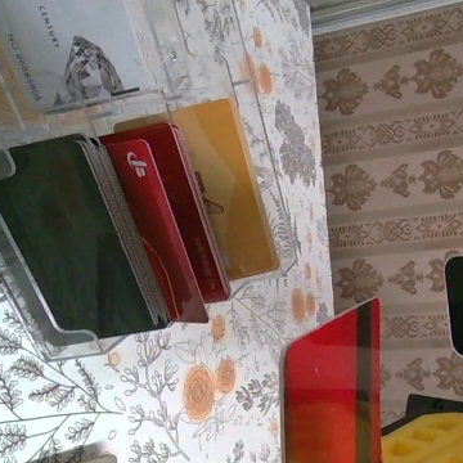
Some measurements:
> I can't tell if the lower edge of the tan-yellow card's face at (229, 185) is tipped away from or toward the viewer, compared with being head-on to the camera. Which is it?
away
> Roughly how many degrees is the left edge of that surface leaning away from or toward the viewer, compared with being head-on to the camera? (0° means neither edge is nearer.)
0°
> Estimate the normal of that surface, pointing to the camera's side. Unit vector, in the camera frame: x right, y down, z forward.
(0.00, 0.27, -0.96)
